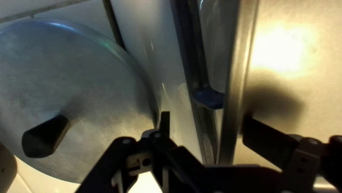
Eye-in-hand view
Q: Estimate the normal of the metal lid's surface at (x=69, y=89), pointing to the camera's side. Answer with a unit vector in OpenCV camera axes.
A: [-0.09, 0.43, -0.90]
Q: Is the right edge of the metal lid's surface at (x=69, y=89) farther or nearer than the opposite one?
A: Nearer
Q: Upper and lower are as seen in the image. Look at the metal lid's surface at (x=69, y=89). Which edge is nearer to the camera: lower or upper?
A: The upper edge
